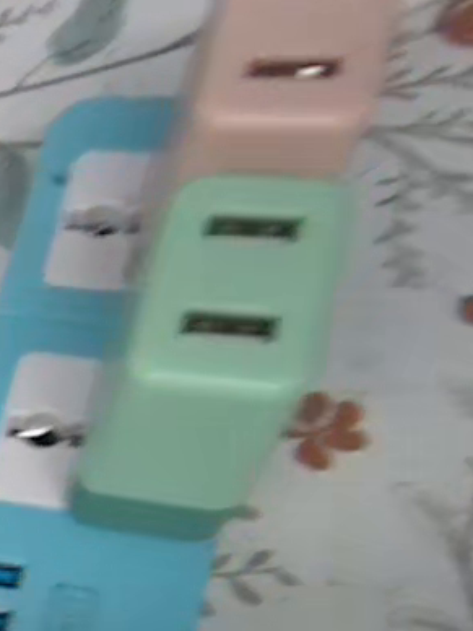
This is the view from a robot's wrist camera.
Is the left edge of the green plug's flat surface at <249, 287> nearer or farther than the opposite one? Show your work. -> Normal (right, down, forward): [0.22, -0.59, -0.77]
Result: nearer
